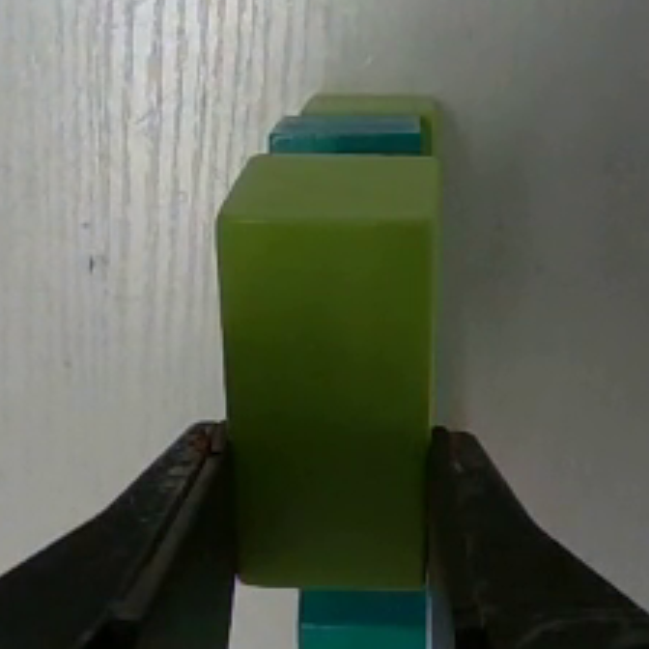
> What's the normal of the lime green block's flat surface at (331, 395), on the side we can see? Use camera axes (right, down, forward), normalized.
[-0.09, 0.41, -0.91]
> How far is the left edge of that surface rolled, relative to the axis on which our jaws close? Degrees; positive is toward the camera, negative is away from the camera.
-2
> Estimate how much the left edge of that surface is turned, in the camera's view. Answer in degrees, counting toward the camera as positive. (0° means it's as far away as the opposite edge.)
-6
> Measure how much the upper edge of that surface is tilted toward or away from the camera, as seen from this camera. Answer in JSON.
{"direction": "toward", "degrees": 28}
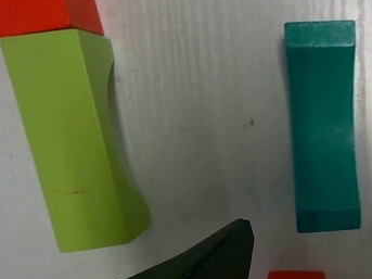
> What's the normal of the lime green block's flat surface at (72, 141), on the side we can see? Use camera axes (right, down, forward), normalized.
[-0.23, 0.09, -0.97]
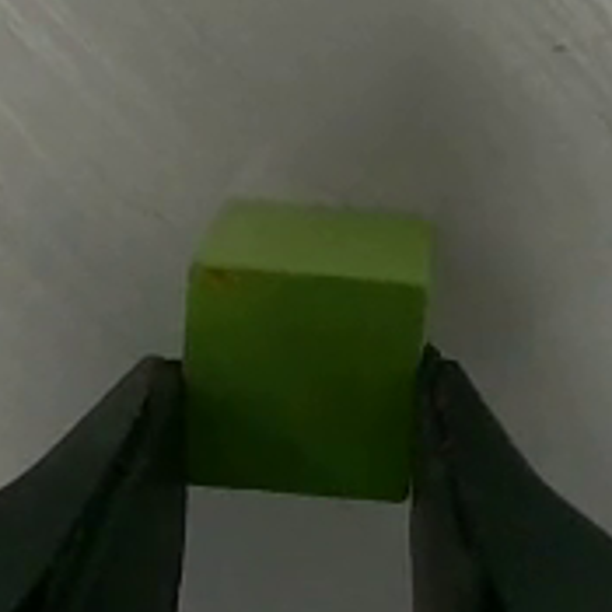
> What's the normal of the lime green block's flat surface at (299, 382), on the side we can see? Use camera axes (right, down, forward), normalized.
[-0.08, 0.30, -0.95]
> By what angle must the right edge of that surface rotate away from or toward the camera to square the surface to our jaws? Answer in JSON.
{"turn": "away", "degrees": 2}
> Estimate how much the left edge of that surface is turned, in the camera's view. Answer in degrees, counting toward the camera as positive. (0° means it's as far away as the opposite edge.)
-5
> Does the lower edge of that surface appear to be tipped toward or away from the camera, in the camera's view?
Away.
